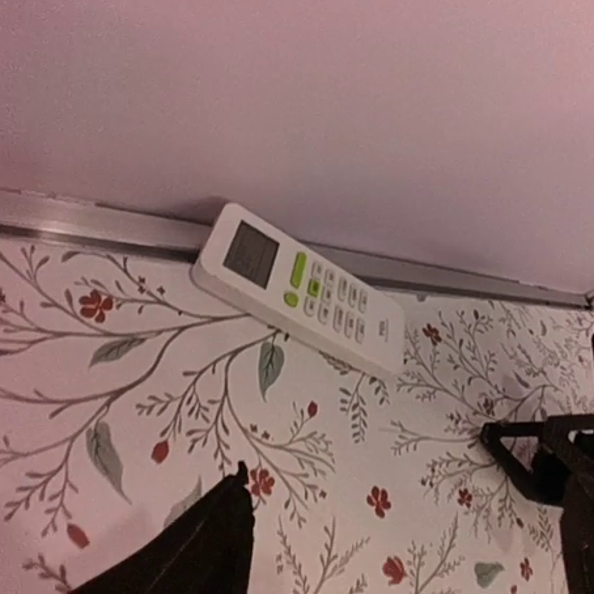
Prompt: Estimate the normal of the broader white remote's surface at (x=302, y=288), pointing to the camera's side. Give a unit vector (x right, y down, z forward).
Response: x=0.53, y=-0.46, z=-0.72

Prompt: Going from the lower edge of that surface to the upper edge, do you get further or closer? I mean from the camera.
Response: Further

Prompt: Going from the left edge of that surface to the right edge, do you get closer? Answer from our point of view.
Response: No

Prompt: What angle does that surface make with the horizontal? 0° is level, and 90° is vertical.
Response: 1°

